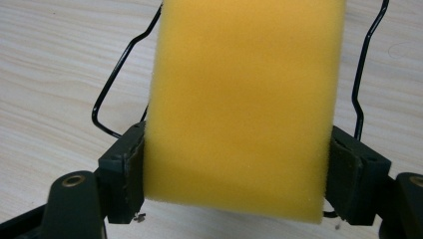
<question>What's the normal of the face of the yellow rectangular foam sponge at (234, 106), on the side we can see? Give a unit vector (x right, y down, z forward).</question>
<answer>x=-0.04, y=0.01, z=-1.00</answer>
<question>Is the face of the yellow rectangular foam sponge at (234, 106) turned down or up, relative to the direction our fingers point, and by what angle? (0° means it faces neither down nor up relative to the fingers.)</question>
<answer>up by 17°</answer>
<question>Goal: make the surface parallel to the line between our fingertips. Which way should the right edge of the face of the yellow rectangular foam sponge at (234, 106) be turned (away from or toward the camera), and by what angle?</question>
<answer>turn it away from the camera by 3°</answer>
